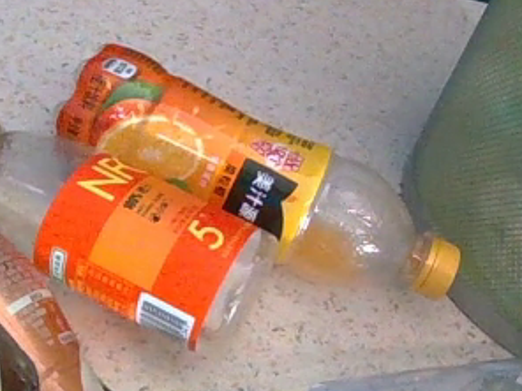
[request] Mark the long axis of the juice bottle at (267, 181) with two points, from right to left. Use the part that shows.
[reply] (451, 282) and (78, 76)
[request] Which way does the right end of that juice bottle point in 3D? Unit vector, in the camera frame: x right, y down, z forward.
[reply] [0.87, 0.48, 0.07]
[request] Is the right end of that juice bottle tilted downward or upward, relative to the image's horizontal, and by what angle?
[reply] 29 degrees down
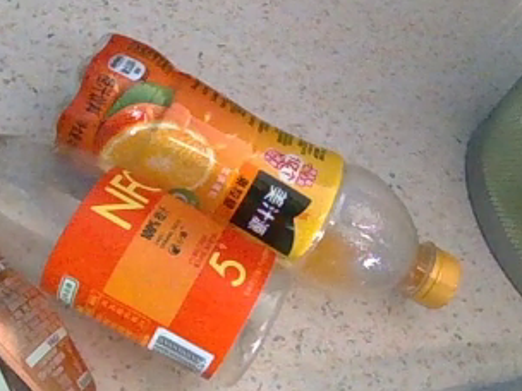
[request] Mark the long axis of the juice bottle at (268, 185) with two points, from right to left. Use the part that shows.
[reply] (455, 289) and (77, 78)
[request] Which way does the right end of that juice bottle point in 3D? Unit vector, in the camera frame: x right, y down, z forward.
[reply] [0.86, 0.47, 0.21]
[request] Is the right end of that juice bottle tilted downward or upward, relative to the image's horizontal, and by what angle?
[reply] 29 degrees down
